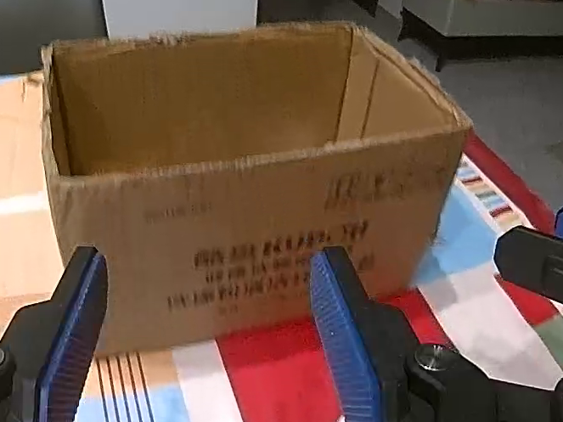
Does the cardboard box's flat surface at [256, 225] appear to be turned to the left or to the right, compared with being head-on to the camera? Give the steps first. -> Normal (right, down, forward): x=0.35, y=0.67, z=-0.65
Result: Right.
